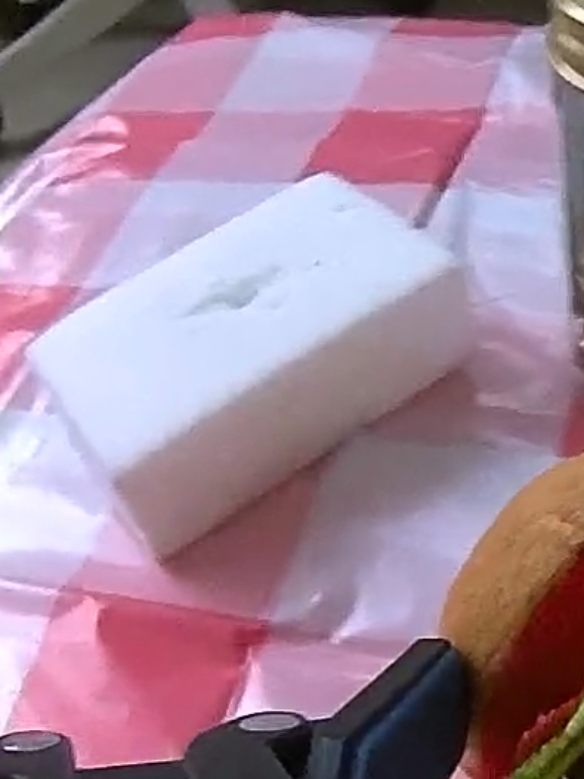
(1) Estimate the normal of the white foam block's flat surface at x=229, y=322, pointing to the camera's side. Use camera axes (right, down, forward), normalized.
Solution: x=-0.26, y=-0.72, z=-0.65
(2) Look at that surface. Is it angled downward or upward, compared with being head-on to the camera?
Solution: up
